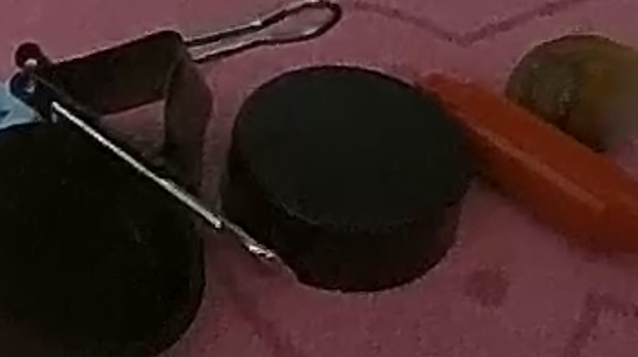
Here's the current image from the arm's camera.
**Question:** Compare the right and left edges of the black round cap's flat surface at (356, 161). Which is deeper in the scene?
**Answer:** right

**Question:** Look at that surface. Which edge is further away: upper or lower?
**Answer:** upper

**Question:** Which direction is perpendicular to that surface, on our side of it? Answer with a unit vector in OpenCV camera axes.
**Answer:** (0.14, -0.68, -0.73)

